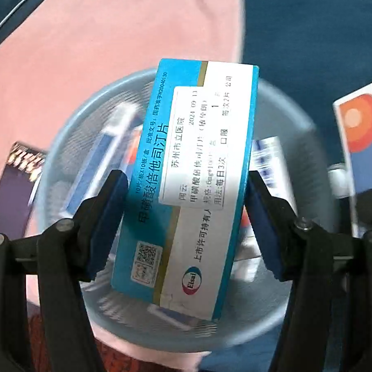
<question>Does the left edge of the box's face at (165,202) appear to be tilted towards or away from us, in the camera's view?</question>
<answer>away</answer>
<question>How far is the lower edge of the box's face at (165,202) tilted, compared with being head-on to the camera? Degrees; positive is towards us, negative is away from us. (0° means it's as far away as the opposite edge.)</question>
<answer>1</answer>
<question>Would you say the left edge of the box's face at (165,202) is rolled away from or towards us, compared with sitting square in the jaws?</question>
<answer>away</answer>
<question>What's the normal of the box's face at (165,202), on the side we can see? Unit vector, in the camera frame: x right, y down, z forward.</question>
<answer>x=-0.26, y=-0.08, z=-0.96</answer>
